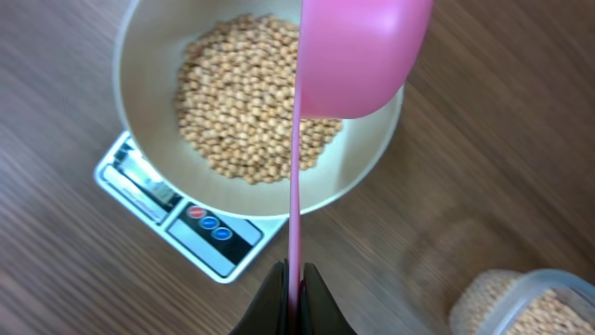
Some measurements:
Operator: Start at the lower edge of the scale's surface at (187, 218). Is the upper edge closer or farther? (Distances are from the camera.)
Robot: closer
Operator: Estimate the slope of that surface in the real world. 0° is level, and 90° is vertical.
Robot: 7 degrees
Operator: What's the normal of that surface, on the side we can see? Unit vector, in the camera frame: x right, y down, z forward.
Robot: (0.00, 0.10, -1.00)
